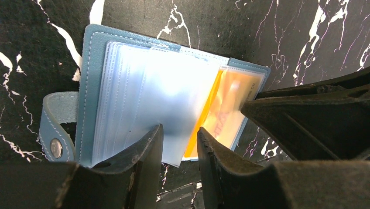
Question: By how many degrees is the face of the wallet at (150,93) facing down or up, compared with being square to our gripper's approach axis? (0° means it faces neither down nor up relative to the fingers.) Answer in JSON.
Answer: {"direction": "up", "degrees": 23}

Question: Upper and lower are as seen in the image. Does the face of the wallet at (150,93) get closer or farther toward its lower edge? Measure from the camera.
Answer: Farther.

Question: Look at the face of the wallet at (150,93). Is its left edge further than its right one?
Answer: Nope.

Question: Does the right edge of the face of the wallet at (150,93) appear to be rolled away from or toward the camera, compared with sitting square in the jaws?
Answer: Away.

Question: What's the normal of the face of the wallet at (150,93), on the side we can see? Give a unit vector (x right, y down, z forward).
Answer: (0.44, 0.41, -0.80)

